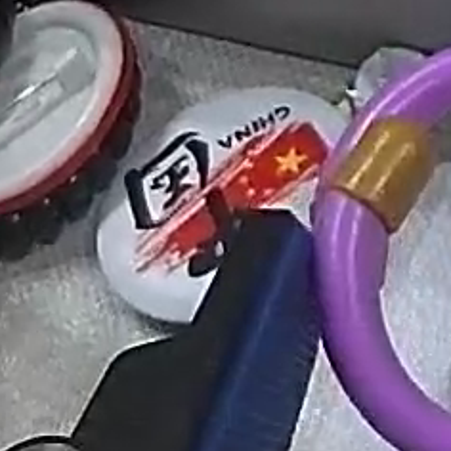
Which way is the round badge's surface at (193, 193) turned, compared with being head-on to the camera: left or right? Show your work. Normal (right, down, forward): [-0.44, -0.57, -0.69]
Result: left
